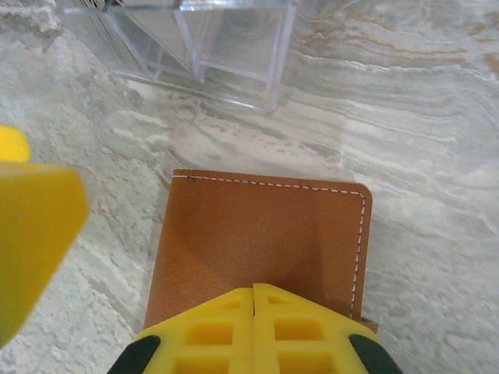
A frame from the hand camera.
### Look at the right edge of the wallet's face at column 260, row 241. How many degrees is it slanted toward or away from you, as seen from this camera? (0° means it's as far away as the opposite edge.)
Toward by 14°.

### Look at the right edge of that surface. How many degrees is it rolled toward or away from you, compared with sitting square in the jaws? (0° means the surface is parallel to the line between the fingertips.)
Toward by 16°.

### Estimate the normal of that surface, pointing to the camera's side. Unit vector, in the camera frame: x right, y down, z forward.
x=-0.28, y=-0.12, z=-0.95

